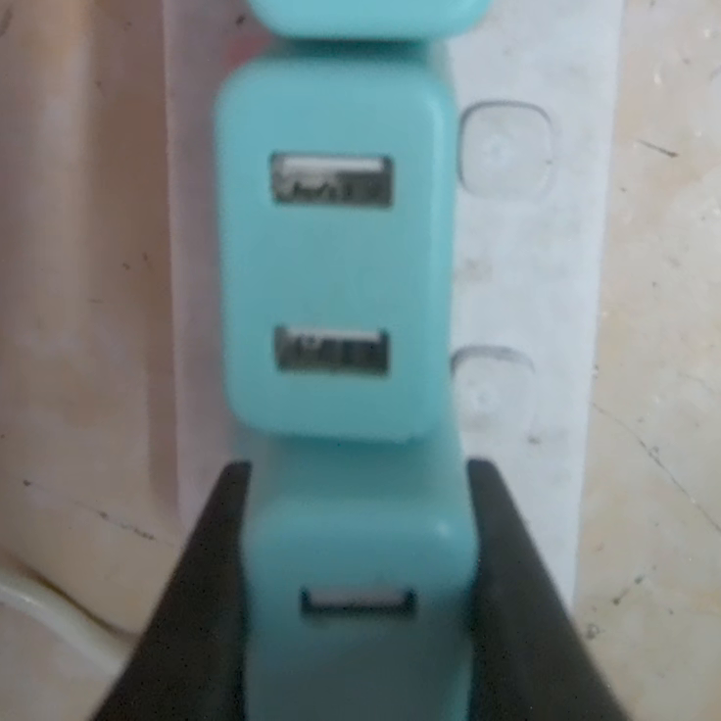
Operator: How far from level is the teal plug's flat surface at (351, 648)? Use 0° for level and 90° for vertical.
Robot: 7 degrees.
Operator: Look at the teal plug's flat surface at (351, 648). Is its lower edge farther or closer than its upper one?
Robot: Farther.
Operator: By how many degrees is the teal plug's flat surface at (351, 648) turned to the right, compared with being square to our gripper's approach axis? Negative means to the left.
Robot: 1
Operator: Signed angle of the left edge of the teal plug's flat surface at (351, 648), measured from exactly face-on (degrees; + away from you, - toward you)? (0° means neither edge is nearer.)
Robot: -2
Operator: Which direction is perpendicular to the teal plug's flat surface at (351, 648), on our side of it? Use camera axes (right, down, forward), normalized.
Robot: x=0.03, y=0.47, z=-0.88
